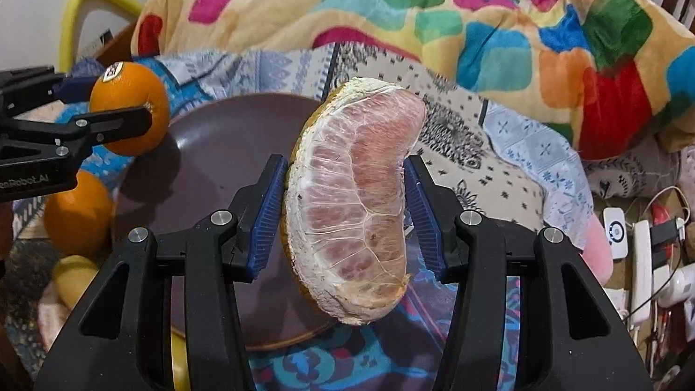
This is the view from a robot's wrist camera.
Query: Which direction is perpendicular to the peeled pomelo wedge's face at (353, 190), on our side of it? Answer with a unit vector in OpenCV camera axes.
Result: [0.29, -0.25, -0.92]
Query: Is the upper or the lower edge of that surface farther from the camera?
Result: The upper edge.
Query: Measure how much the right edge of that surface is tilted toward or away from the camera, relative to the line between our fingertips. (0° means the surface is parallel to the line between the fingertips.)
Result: 16 degrees away from the camera.
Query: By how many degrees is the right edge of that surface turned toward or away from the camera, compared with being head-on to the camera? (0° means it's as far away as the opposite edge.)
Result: 19 degrees away from the camera.
